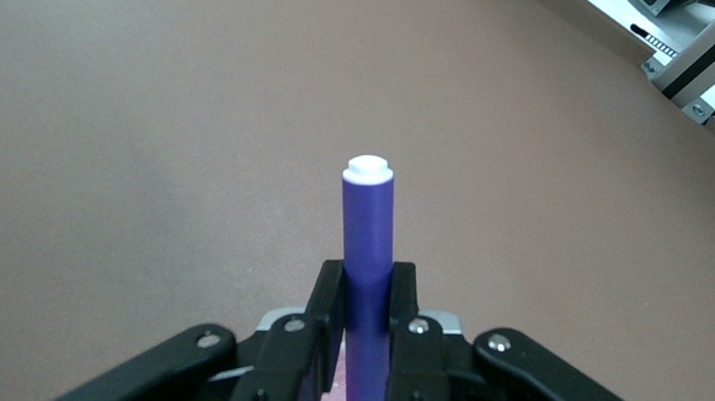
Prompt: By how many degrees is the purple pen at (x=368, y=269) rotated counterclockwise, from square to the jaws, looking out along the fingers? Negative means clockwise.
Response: -3

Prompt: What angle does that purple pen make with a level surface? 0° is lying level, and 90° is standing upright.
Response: 47 degrees.

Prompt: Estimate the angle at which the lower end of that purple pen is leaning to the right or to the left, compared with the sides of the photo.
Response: 1 degree left.

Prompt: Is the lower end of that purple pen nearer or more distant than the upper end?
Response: More distant.

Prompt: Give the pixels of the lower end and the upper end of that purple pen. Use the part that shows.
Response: (x=365, y=400) and (x=370, y=155)

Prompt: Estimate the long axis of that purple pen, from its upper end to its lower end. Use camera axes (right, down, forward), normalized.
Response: (-0.01, 0.92, 0.39)

